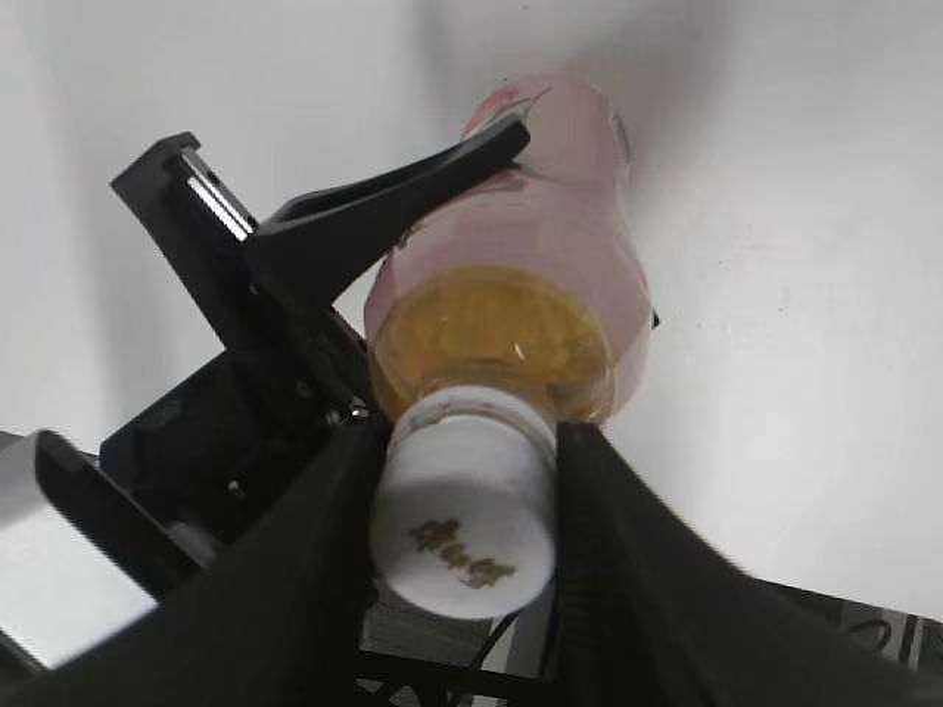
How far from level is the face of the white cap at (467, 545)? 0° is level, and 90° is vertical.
18 degrees.
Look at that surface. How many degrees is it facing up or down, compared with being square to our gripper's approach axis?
0 degrees.
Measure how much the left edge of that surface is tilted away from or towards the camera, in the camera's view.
Away from the camera by 8 degrees.
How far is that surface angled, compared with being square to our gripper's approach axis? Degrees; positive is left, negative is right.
7
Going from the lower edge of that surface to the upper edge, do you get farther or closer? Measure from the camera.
Closer.
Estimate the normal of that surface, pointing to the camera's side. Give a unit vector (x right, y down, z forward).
[-0.10, 0.44, -0.89]
